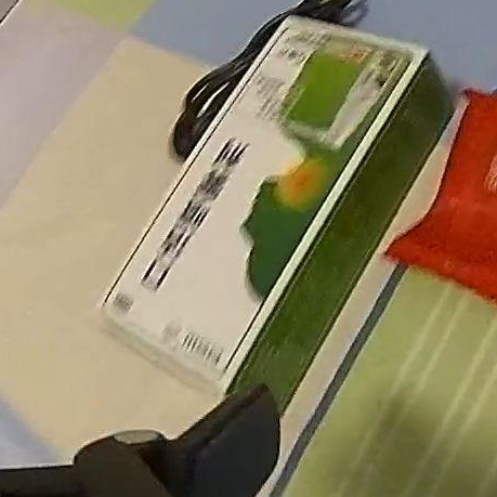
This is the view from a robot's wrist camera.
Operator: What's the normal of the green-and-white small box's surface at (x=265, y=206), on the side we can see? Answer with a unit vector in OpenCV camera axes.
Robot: [-0.43, -0.44, -0.79]
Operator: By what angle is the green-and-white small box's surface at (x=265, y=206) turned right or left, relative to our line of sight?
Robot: 28 degrees left
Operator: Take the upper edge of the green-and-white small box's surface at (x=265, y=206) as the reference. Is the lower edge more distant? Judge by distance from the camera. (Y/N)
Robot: N
